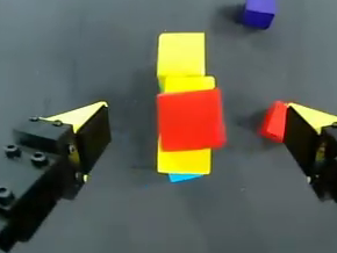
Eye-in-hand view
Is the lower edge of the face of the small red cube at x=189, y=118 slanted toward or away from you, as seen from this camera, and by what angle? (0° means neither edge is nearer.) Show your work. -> Normal (right, down, forward): (-0.11, -0.02, -0.99)
Result: 3° toward
